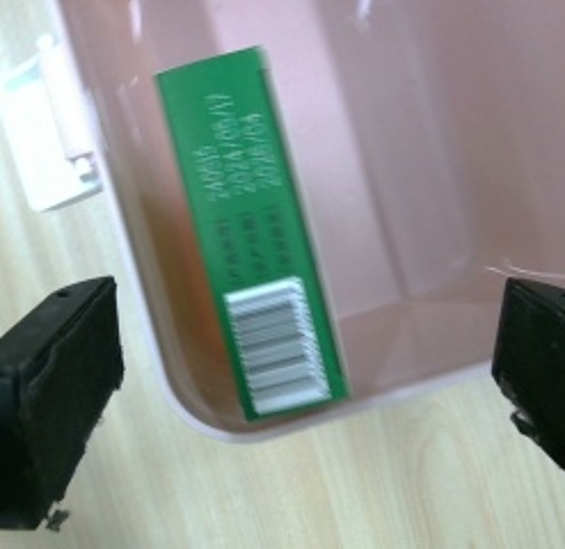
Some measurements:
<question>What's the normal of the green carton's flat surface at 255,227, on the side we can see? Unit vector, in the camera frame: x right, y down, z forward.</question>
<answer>(0.04, 0.04, -1.00)</answer>
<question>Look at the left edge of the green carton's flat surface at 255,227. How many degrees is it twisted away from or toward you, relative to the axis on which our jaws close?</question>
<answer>0°</answer>
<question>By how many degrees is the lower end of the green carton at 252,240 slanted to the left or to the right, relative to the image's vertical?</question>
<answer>right by 14°</answer>
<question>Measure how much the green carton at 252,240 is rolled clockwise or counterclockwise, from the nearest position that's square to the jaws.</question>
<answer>CCW by 15°</answer>
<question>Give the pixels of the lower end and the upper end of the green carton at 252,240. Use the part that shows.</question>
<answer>296,414 and 206,58</answer>
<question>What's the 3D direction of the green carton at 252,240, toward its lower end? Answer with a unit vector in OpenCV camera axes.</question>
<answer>(0.24, 0.97, 0.05)</answer>
